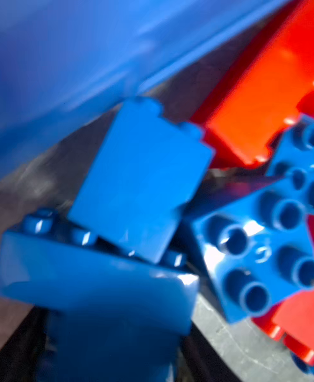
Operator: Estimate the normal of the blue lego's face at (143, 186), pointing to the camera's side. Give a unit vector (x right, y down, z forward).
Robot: [0.28, 0.06, -0.96]
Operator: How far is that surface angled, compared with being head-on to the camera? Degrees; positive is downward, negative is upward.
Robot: 2
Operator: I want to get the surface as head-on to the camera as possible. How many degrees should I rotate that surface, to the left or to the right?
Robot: Turn it 13° to the left.
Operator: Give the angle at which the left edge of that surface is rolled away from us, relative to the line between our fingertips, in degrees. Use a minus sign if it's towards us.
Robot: -3
